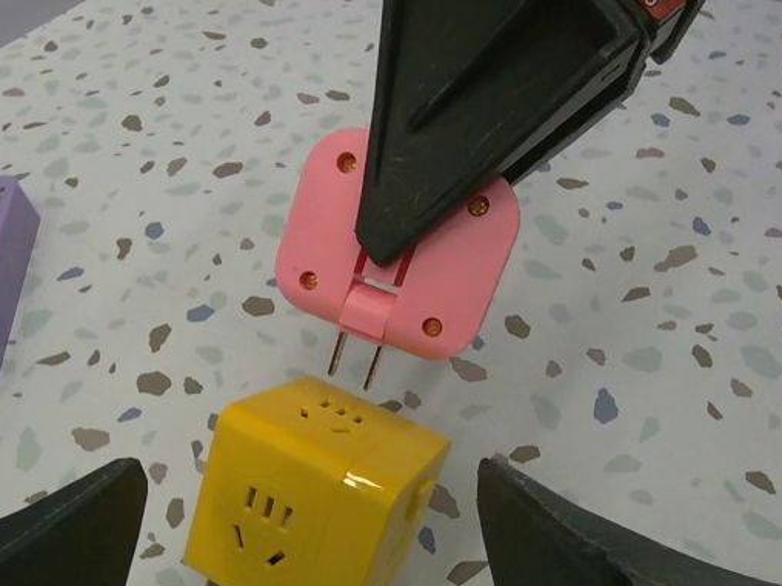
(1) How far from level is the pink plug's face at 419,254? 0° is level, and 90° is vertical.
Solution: 43 degrees.
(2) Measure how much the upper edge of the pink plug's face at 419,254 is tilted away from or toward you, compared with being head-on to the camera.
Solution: 5 degrees away from me.
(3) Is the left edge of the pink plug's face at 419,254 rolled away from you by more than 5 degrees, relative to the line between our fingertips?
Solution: Yes.
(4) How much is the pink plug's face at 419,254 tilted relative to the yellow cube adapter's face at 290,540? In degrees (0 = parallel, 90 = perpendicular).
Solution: 7 degrees.
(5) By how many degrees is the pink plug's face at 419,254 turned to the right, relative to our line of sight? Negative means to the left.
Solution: -10
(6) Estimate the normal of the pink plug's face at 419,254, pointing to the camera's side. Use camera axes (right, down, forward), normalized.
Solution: [-0.22, -0.02, -0.98]
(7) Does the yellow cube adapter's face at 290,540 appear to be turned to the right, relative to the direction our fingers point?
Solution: No.
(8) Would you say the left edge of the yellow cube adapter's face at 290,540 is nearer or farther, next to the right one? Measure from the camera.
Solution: Farther.
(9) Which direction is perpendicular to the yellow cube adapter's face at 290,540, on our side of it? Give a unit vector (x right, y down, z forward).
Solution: [-0.33, 0.04, -0.94]
